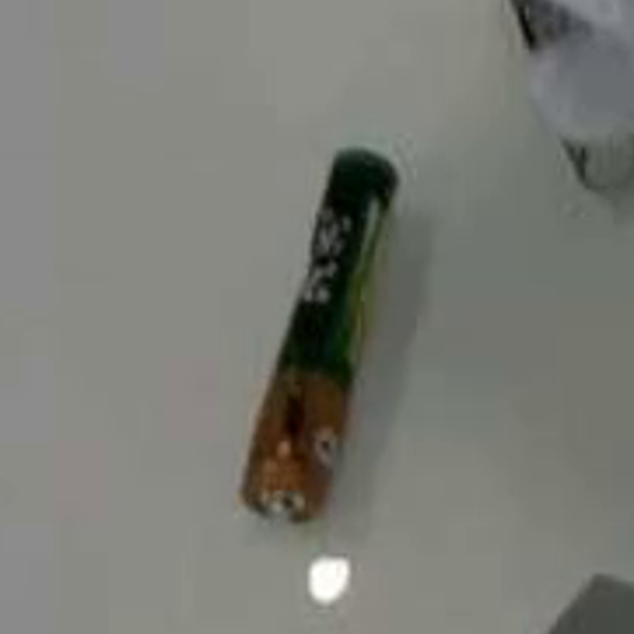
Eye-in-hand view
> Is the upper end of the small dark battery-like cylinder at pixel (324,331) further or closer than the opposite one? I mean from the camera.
Further.
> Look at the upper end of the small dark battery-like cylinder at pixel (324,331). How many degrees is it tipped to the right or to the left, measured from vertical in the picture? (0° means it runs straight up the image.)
13° right.
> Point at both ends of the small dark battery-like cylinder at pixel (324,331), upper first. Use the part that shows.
(367,151) and (280,519)
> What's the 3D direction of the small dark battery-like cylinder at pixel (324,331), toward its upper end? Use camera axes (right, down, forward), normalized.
x=0.23, y=-0.87, z=0.43
